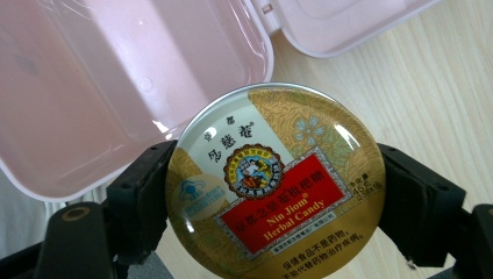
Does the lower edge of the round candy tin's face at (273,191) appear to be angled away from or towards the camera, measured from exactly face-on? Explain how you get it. Normal (right, down, forward): x=-0.02, y=0.21, z=-0.98
Result: away
